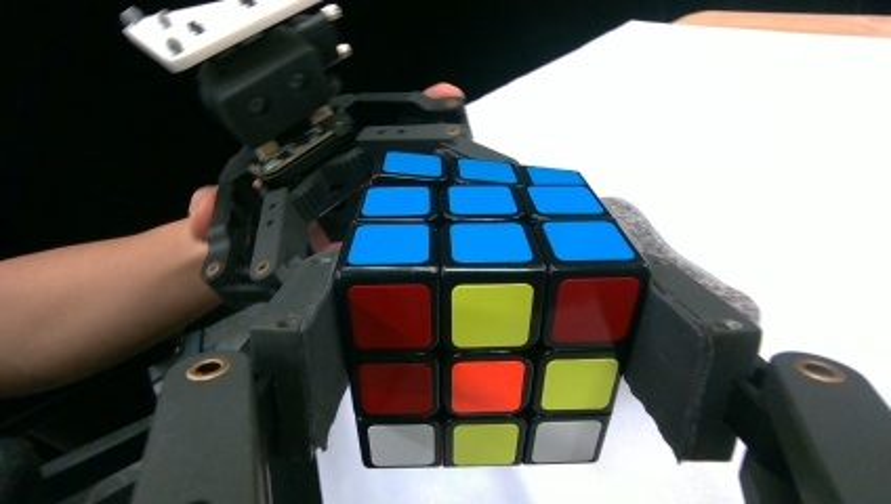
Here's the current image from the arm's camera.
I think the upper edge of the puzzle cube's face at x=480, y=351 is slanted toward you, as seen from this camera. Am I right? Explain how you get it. Normal (right, down, forward): x=0.05, y=0.50, z=-0.86
Result: Yes
